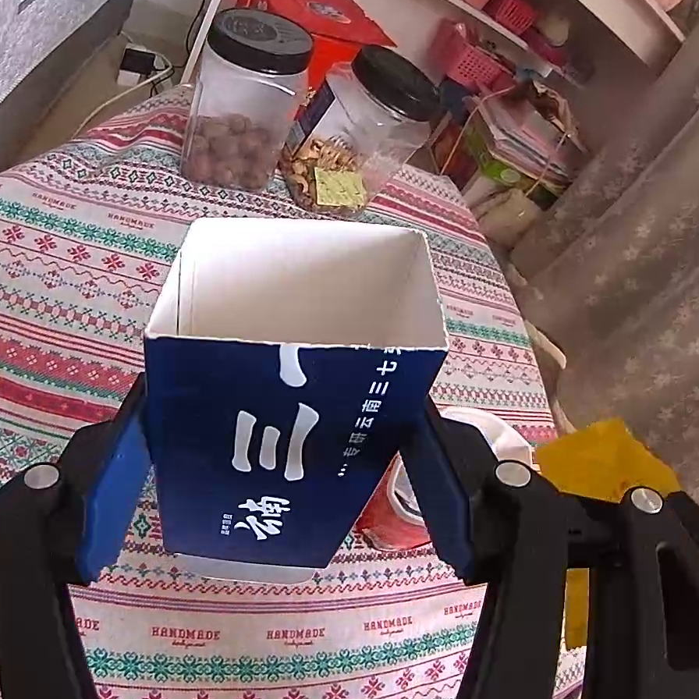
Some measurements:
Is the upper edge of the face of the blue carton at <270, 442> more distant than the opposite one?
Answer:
no
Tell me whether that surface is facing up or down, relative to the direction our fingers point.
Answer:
down
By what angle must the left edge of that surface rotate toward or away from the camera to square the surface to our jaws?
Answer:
turn it toward the camera by 1 deg
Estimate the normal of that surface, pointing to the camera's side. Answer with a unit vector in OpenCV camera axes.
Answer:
[0.11, 0.64, -0.76]
